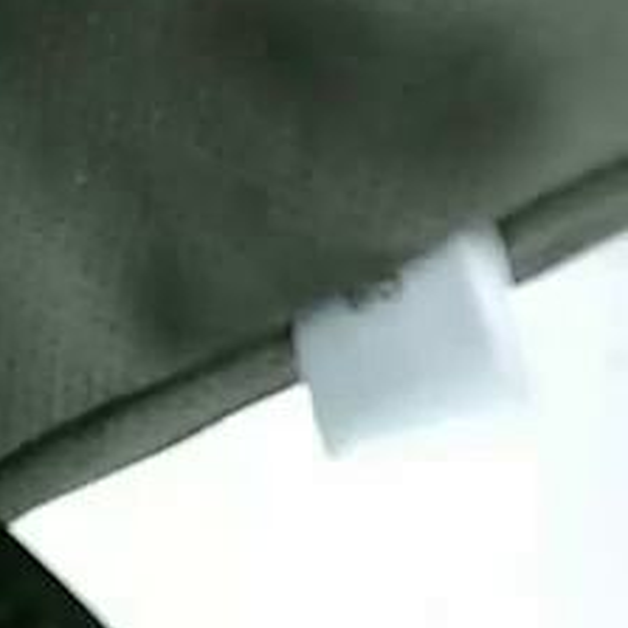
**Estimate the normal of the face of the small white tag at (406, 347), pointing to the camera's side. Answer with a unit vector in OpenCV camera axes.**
[0.09, 0.06, -0.99]

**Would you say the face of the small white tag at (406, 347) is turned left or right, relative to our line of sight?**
Right.

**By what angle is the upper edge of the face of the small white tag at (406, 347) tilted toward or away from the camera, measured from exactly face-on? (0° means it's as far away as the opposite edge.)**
Toward the camera by 5 deg.

